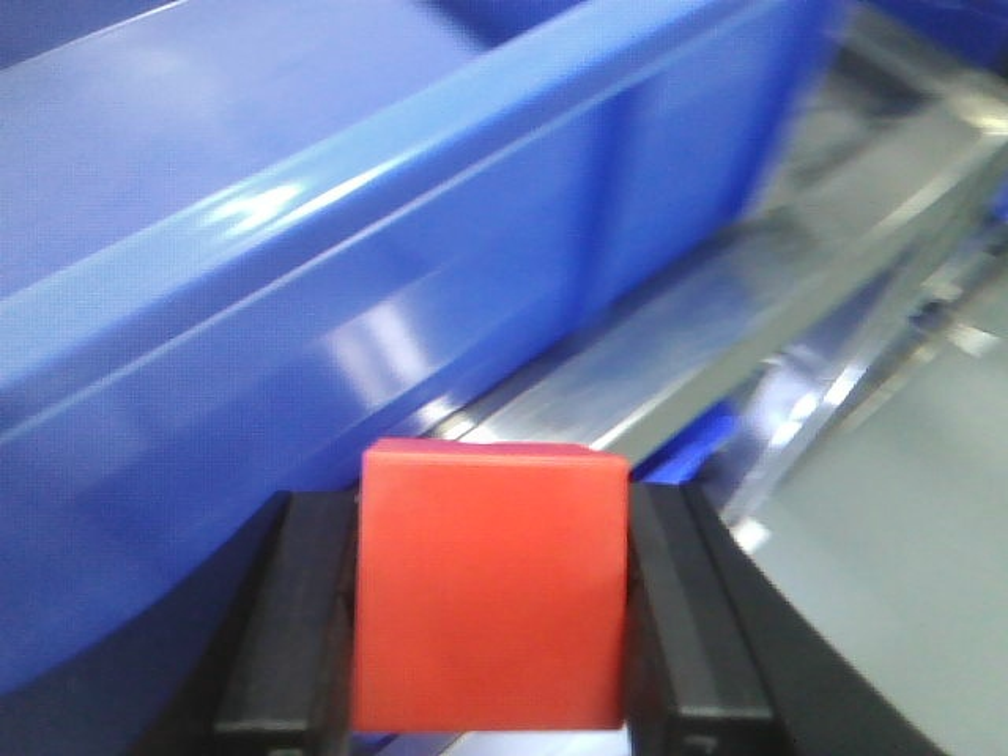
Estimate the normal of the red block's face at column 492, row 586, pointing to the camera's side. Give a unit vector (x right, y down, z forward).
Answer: (0.06, 0.16, -0.99)
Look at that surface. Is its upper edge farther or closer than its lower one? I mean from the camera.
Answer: Closer
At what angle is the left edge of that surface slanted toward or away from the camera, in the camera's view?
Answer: Toward by 3°
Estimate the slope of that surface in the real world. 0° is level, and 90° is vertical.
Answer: 41°
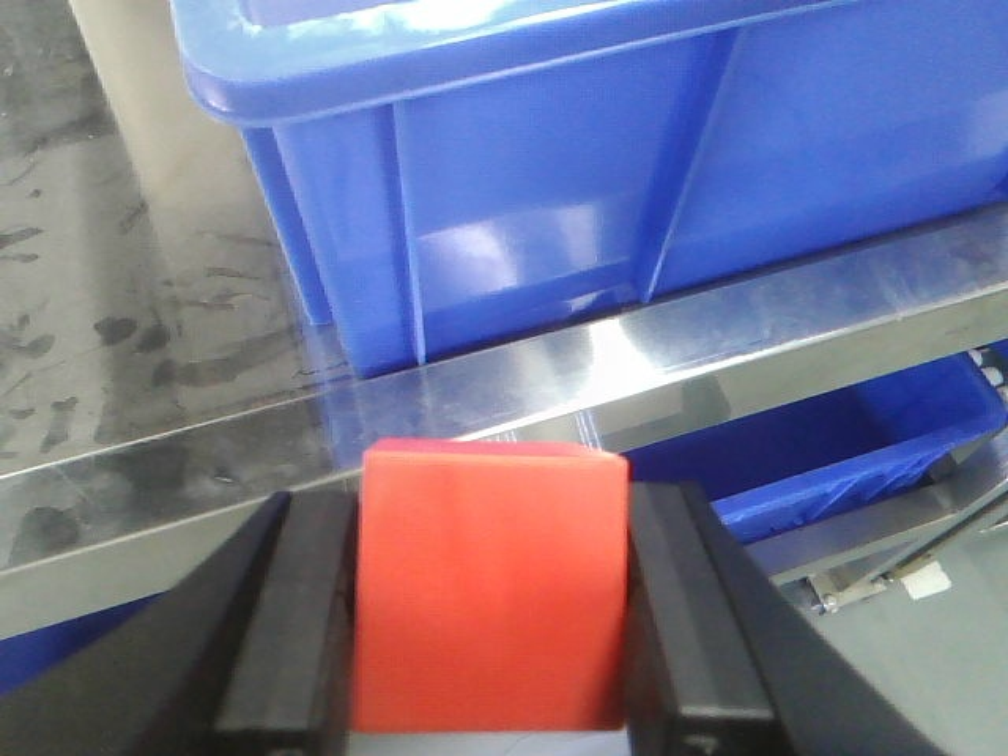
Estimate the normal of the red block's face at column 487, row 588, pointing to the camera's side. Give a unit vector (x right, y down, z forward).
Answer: (0.08, 0.05, -1.00)
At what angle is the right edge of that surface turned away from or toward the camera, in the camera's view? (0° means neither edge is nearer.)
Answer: Away by 4°
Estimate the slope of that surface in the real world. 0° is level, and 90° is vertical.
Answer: 34°
